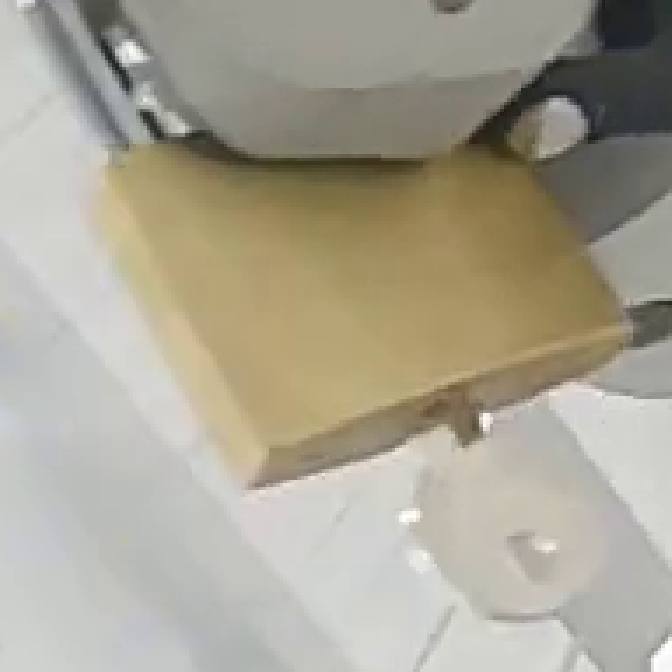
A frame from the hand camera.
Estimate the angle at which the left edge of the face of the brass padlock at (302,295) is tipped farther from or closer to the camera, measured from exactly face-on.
17 degrees closer.
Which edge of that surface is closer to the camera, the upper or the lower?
Lower.
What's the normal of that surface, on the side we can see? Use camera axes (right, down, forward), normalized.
(0.28, -0.44, -0.85)
